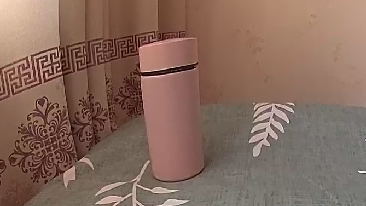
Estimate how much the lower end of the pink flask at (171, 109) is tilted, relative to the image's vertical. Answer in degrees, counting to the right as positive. 5
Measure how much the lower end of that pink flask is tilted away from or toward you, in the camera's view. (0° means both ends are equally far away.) 15 degrees away from me
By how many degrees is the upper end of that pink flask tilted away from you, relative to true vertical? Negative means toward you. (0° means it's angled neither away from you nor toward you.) -1
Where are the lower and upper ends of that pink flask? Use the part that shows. (179, 180) and (168, 39)
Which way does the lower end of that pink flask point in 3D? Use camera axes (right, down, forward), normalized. [0.10, 0.97, 0.23]
